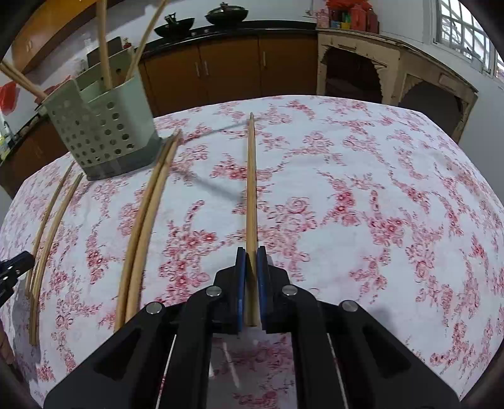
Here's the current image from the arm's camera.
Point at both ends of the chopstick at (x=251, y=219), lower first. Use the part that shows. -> (x=252, y=326) and (x=251, y=112)
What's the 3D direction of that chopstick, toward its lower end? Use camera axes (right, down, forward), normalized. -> x=0.00, y=0.76, z=-0.65
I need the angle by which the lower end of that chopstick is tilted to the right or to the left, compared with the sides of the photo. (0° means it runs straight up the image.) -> 0°.
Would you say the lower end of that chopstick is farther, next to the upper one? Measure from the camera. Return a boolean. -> False
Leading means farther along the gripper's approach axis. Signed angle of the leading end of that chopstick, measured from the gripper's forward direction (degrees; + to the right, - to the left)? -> 0
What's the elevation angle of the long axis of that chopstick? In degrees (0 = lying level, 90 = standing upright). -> 1°.
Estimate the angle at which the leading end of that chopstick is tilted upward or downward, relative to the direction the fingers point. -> 35° upward.
